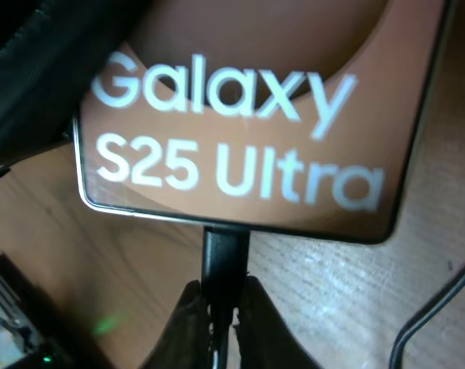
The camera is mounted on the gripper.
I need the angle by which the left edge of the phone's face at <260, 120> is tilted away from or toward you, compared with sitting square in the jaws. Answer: away by 8°
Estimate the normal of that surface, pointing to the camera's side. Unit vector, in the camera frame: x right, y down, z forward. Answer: x=-0.10, y=0.30, z=-0.95
